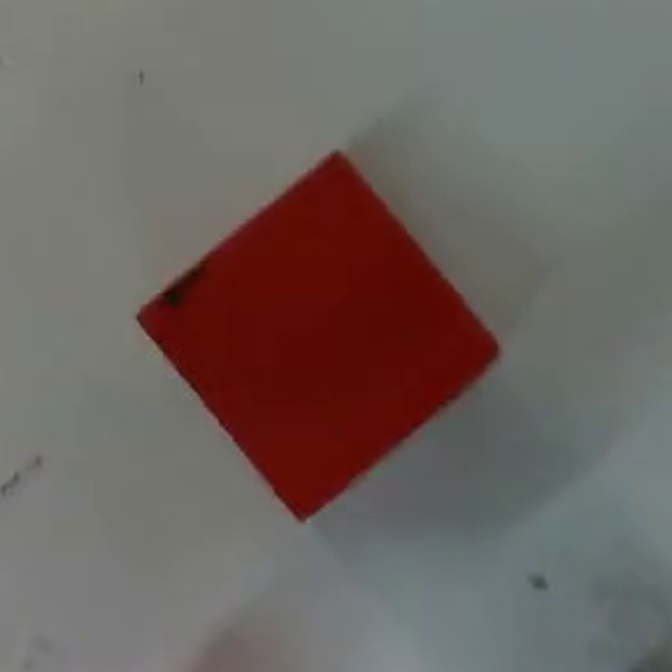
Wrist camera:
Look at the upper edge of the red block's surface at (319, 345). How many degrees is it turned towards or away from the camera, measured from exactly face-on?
Away by 6°
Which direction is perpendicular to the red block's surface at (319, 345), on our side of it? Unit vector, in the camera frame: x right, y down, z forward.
[-0.01, -0.12, -0.99]
